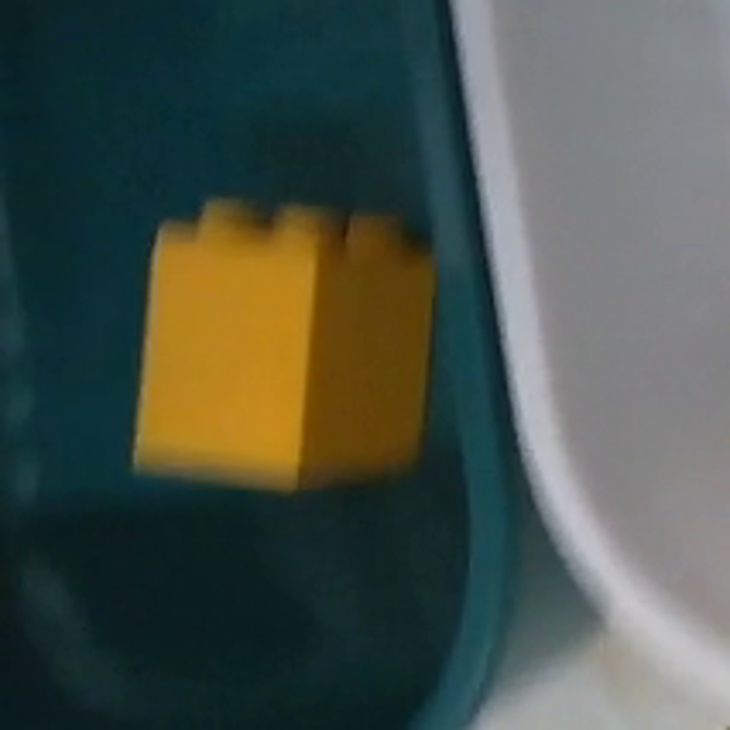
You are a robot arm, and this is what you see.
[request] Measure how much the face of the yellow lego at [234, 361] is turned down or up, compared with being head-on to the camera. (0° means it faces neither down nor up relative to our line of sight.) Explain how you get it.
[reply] Normal (right, down, forward): (-0.62, 0.02, -0.79)
Result: 2 deg down
